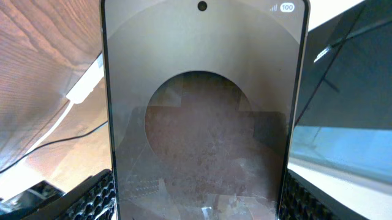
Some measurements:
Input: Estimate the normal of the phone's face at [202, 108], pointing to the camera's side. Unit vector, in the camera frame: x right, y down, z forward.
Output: (-0.01, 0.23, -0.97)
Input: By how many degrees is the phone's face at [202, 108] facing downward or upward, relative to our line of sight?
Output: downward by 13 degrees
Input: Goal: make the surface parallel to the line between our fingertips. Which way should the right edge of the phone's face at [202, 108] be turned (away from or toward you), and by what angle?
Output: 0 degrees
